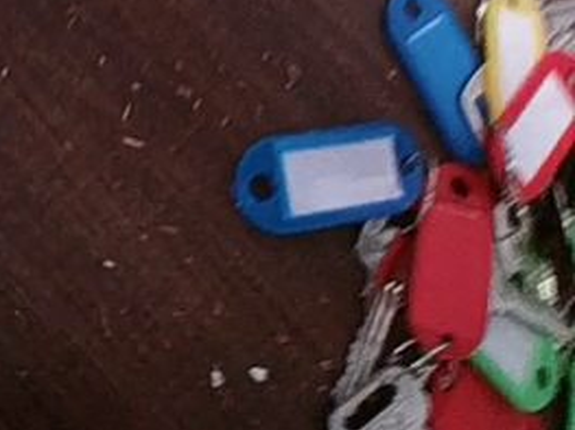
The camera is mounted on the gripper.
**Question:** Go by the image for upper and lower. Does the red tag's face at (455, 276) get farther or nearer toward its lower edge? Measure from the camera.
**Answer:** nearer

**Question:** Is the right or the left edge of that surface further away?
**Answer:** right

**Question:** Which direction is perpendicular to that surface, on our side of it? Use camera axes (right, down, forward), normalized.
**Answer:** (0.31, -0.38, -0.87)

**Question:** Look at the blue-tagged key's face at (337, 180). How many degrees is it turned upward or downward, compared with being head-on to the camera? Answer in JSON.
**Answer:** {"direction": "up", "degrees": 12}

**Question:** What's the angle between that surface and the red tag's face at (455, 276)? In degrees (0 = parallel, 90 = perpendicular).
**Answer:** 14 deg

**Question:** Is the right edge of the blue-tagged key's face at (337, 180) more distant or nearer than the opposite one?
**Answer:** more distant

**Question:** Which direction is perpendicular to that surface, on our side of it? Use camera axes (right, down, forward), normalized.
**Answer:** (0.36, -0.15, -0.92)

